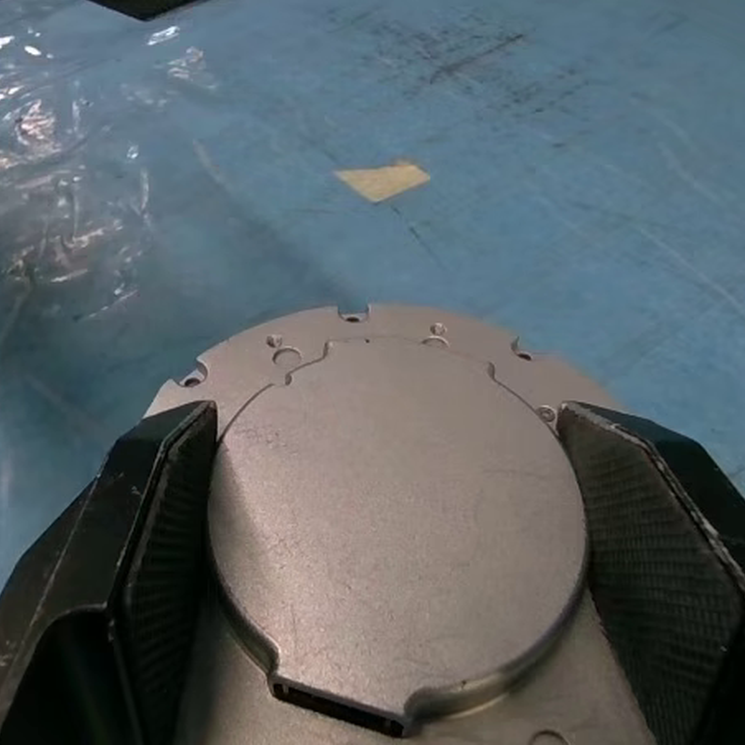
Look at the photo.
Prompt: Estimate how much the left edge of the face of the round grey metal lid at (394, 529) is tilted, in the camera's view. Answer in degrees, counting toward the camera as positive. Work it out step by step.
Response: Normal (right, down, forward): [0.04, -0.70, -0.71]
Result: 5

